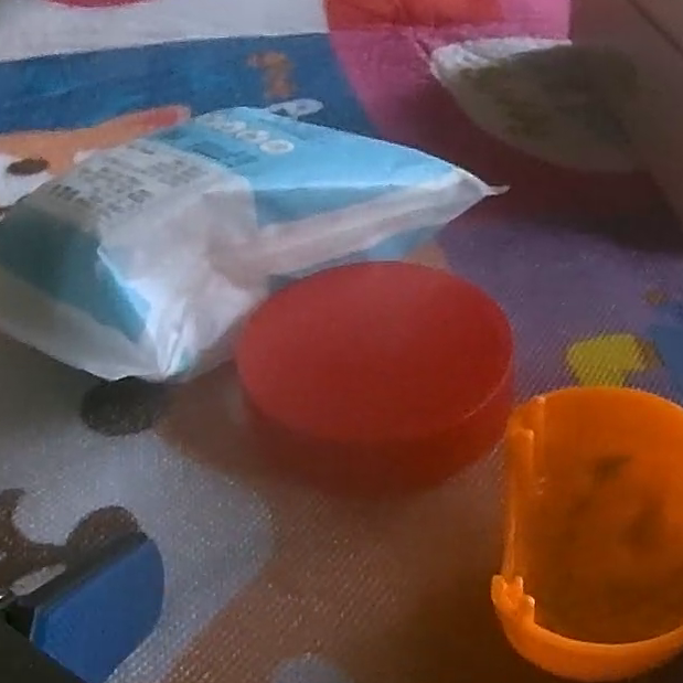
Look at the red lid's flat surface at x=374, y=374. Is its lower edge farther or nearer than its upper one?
Nearer
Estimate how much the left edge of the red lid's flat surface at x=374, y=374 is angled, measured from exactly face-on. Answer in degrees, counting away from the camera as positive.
3
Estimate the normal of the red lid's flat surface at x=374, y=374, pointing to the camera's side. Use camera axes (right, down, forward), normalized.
(-0.06, -0.76, -0.65)
